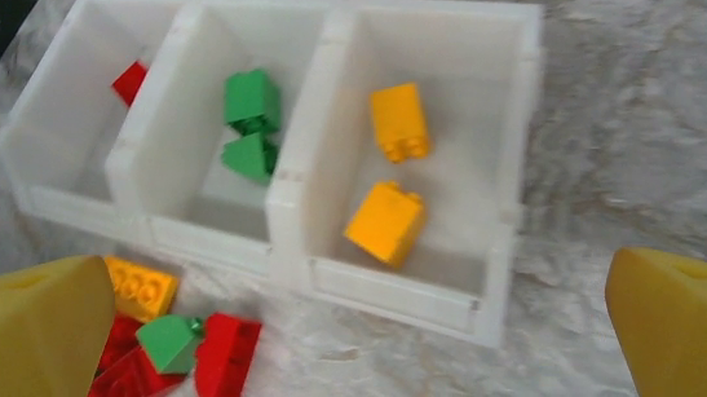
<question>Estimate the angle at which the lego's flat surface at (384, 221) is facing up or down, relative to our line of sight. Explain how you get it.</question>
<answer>Normal (right, down, forward): (-0.26, -0.26, -0.93)
Result: 13° up</answer>
